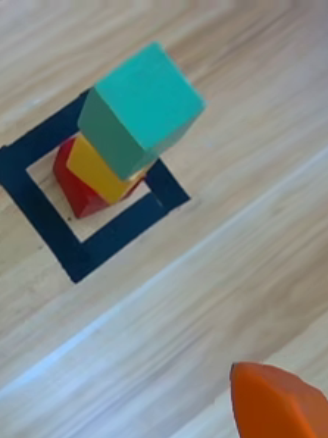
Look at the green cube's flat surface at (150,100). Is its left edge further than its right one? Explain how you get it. Normal (right, down, forward): [0.31, -0.23, -0.92]
Result: no
